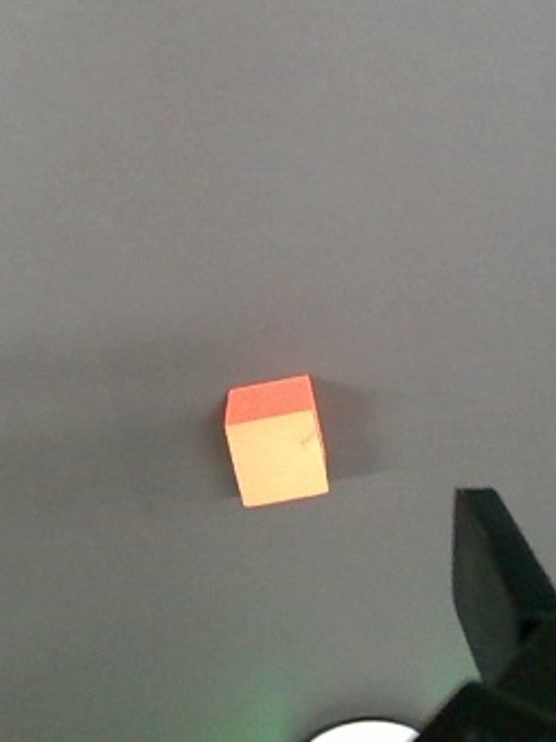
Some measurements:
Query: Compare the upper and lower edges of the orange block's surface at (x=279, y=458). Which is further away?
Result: The lower edge.
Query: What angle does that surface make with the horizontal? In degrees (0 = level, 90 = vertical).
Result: 1°.
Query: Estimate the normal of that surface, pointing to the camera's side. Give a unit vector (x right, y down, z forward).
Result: x=0.02, y=0.38, z=-0.93
